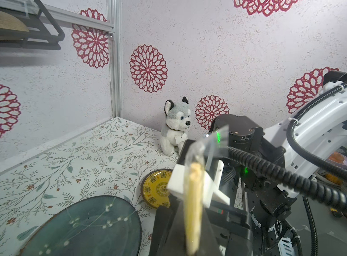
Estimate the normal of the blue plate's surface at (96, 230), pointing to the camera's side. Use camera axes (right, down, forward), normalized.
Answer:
[0.17, -0.85, -0.50]
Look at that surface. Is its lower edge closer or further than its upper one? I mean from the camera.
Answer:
closer
